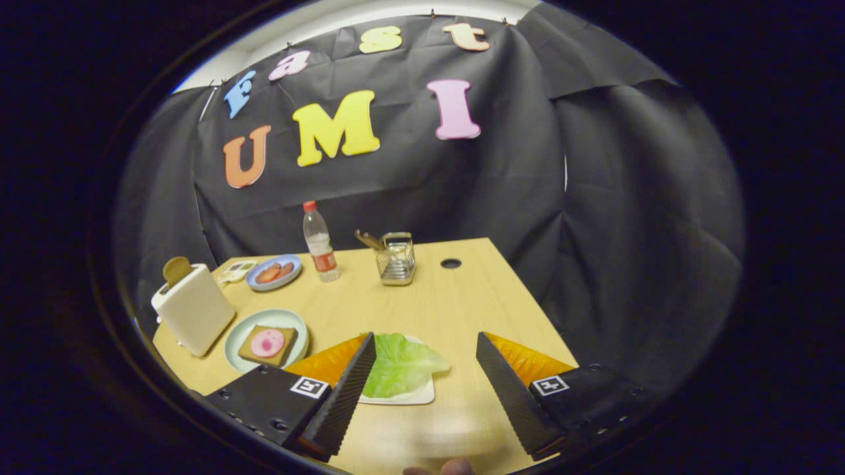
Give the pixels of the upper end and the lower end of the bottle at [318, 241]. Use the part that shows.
[308, 201] and [331, 280]
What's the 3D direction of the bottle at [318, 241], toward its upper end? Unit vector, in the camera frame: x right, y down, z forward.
(-0.12, -0.95, -0.28)
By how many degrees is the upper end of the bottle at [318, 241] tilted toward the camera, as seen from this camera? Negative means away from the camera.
13
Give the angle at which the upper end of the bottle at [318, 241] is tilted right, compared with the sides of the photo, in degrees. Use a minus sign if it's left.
-16
